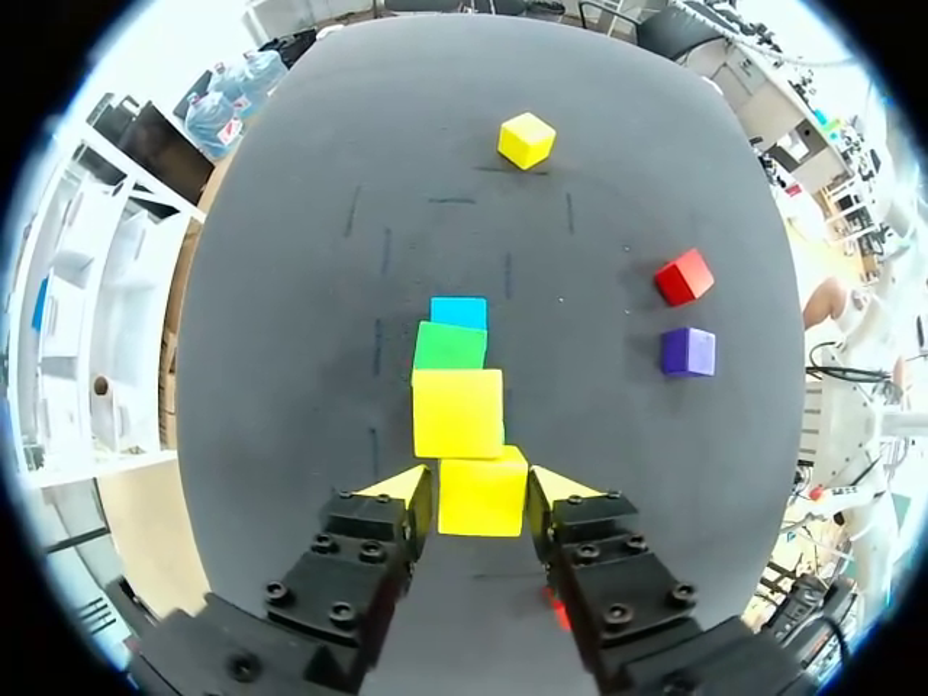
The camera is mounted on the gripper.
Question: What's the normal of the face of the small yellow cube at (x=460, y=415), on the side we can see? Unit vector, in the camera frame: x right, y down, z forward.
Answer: [0.00, -0.09, -1.00]

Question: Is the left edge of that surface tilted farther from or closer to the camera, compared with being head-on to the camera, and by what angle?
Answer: farther by 1°

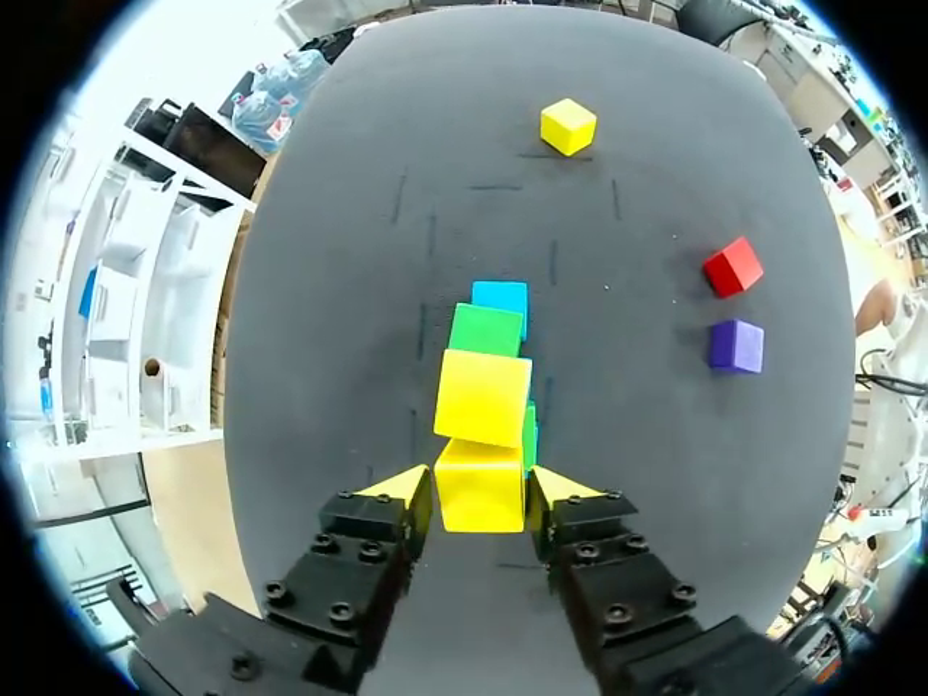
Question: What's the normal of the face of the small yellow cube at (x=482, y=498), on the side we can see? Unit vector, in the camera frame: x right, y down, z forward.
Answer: [-0.14, -0.02, -0.99]

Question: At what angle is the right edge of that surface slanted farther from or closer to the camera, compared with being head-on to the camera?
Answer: closer by 5°

